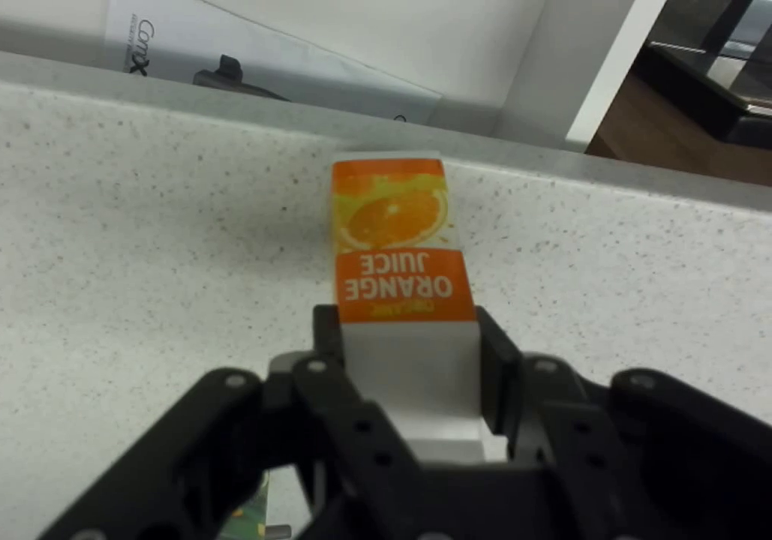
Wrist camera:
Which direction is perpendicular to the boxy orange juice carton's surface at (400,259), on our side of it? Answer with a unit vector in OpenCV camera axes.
x=0.03, y=-0.48, z=-0.88
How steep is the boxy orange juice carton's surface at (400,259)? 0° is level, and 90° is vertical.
66°.
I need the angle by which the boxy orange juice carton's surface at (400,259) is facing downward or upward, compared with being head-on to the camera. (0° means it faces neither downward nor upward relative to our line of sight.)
30° upward.
